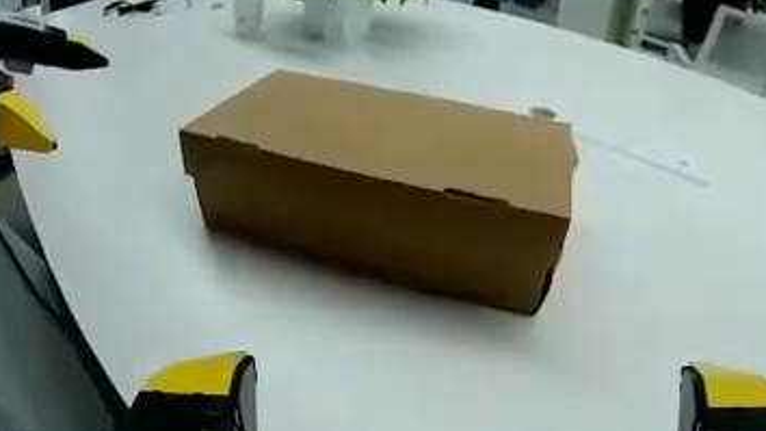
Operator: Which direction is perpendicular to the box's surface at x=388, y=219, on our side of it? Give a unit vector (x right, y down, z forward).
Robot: x=-0.35, y=0.59, z=-0.73
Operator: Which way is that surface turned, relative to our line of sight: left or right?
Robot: Left.
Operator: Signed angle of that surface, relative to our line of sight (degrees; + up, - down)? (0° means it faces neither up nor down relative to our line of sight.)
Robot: -40
